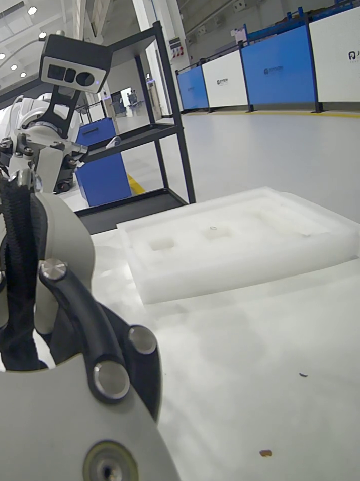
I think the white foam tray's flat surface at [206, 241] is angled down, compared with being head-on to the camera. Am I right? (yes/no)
No
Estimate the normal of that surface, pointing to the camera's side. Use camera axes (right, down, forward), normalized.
x=-0.11, y=-0.85, z=-0.51
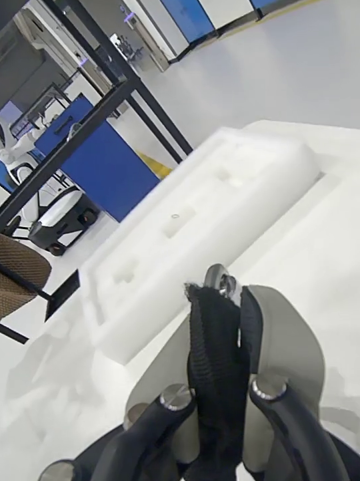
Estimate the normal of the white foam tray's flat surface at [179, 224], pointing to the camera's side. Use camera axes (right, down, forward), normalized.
x=-0.64, y=-0.63, z=-0.43
